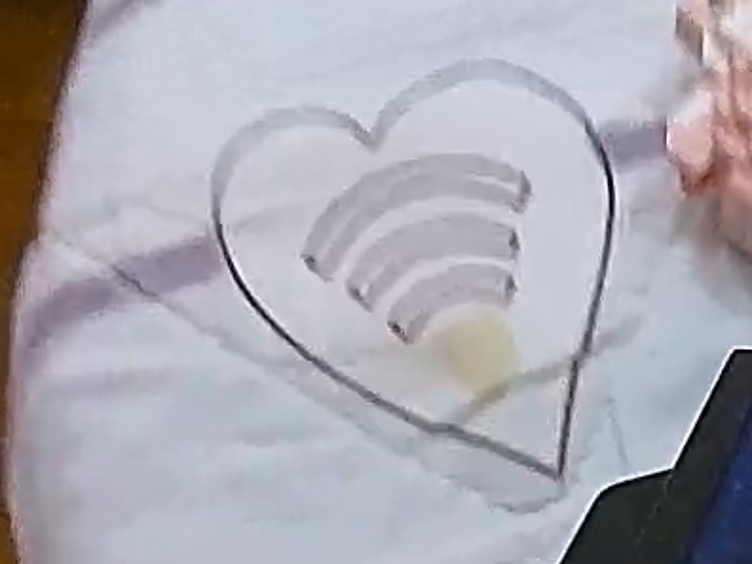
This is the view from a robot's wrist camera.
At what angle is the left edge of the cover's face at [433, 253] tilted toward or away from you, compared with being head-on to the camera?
10° away.
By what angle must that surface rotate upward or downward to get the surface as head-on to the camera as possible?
Turn it 28° down.
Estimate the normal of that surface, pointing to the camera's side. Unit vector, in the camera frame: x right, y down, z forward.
(-0.20, -0.45, -0.87)
